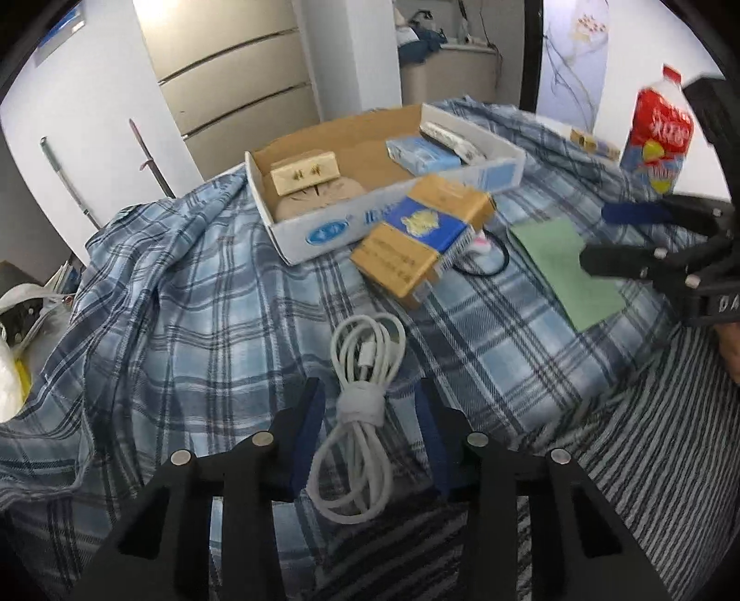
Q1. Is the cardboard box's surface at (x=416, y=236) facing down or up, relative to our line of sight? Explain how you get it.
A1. Normal (right, down, forward): (-0.44, -0.41, -0.80)
Result: Up

